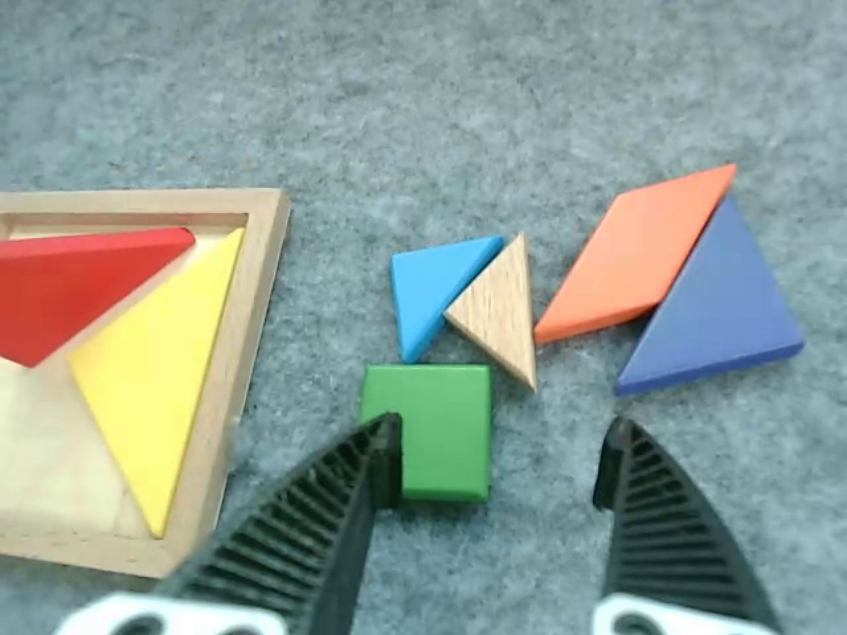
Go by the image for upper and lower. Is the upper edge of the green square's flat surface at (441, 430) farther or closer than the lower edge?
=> Farther
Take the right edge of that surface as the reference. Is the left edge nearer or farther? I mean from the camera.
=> Farther
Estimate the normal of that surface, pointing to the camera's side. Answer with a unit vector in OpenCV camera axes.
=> (-0.19, -0.41, -0.89)
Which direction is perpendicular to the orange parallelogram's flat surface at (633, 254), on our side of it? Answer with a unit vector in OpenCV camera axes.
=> (-0.22, -0.39, -0.89)
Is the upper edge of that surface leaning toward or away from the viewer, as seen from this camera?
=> Away
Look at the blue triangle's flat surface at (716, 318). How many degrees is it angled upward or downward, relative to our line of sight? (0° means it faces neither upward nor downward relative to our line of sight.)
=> Up by 24°
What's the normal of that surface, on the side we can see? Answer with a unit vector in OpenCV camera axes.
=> (-0.24, -0.40, -0.88)
